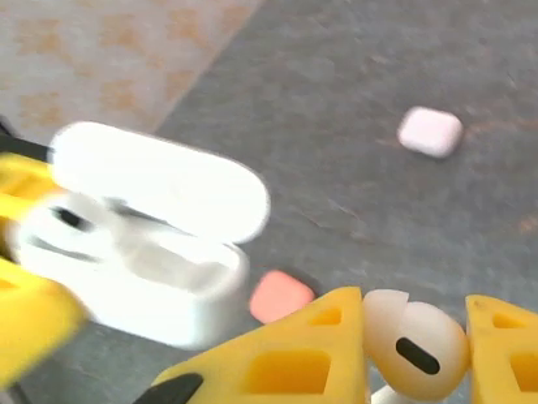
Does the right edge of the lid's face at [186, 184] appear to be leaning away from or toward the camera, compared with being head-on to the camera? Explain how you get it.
Normal (right, down, forward): [-0.22, 0.02, -0.97]
Result: Toward the camera.
